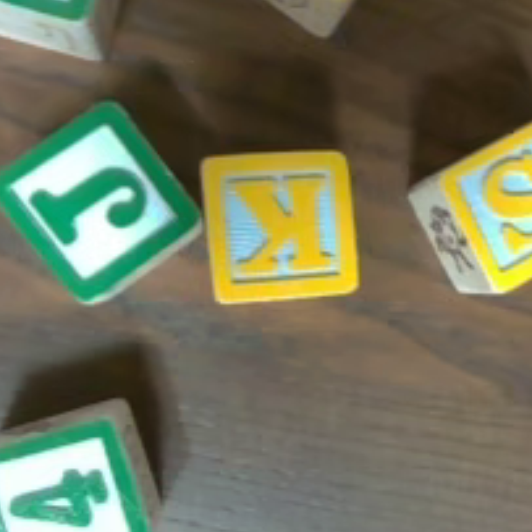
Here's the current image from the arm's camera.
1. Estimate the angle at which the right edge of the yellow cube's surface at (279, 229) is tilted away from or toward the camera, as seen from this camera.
5° away
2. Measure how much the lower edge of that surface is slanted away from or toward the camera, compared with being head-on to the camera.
3° toward
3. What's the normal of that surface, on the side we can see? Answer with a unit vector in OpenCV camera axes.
[0.07, 0.00, -1.00]
